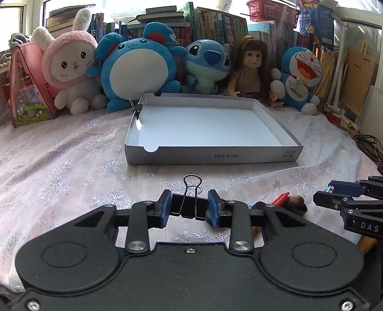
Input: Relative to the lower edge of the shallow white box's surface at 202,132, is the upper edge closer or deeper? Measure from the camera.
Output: Deeper
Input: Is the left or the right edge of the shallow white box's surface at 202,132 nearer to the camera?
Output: The left edge
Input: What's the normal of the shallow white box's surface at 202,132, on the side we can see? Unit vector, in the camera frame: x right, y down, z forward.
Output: (0.09, -0.78, -0.62)
